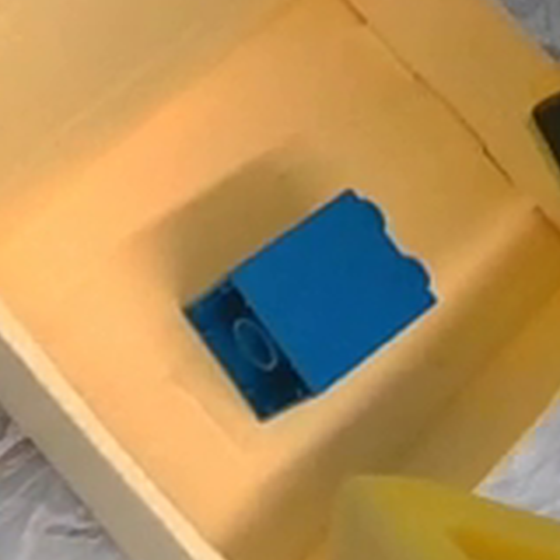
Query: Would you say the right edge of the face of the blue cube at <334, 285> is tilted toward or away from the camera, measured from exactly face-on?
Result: Away.
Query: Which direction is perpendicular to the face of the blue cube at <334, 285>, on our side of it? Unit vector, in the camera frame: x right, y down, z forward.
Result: x=0.32, y=-0.18, z=-0.93
